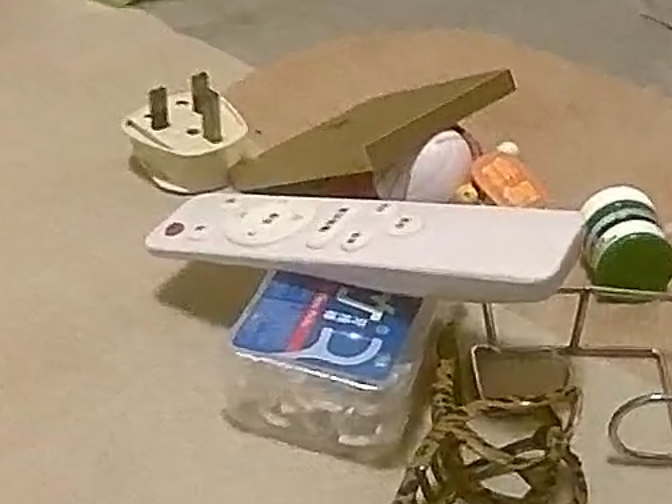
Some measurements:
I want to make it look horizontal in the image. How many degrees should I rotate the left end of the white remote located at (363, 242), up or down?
turn it down by 7°
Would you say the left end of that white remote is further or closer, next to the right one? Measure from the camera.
further
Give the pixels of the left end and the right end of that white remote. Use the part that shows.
(149, 218) and (578, 267)
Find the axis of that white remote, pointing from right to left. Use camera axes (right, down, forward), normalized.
(-0.83, -0.10, 0.55)
